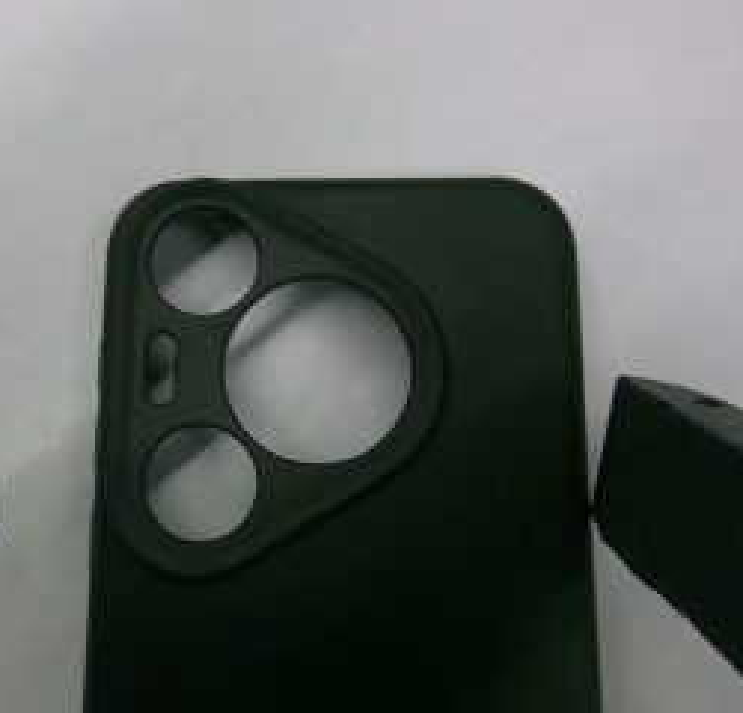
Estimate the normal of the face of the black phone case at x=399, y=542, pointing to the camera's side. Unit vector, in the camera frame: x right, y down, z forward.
[0.14, -0.16, -0.98]

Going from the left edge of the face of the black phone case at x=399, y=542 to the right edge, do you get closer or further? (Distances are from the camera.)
Further.

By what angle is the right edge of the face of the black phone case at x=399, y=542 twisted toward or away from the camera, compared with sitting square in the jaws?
Toward the camera by 3 degrees.

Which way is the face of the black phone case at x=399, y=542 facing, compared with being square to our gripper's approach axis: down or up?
Up.

